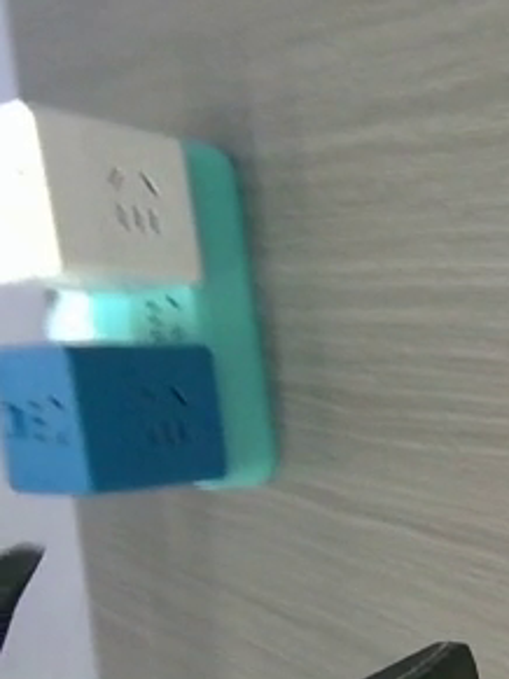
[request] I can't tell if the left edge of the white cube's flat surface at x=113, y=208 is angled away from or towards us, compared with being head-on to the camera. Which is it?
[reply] Towards us
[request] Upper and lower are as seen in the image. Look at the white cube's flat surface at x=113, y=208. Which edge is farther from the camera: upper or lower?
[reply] The upper edge
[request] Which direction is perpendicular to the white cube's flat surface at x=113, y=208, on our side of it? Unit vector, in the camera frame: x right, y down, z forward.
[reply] (0.62, -0.12, -0.78)
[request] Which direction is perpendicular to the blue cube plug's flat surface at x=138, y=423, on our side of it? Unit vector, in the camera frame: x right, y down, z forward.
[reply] (0.58, -0.06, -0.81)
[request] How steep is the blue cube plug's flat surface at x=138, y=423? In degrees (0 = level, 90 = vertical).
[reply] 79°
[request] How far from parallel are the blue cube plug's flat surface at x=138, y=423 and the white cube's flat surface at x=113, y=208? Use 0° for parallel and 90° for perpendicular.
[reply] 4°
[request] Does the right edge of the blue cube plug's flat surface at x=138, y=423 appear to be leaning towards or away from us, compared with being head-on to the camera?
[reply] Away from us
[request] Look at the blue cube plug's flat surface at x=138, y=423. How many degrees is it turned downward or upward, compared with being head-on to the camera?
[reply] 0°
